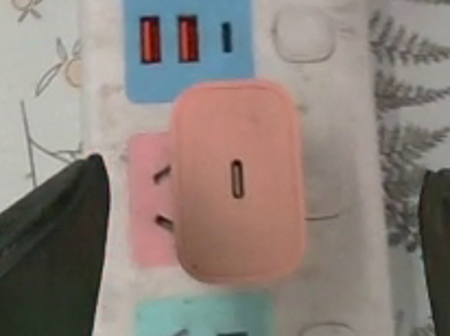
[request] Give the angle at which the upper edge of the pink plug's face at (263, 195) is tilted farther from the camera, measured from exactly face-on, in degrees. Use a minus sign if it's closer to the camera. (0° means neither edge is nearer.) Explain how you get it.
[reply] Normal (right, down, forward): (0.05, -0.15, -0.99)
Result: 7
